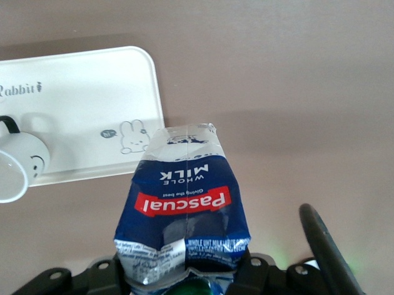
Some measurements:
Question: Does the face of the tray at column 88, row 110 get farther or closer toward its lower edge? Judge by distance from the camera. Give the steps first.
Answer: Normal (right, down, forward): [0.07, 0.37, -0.93]
Result: Farther

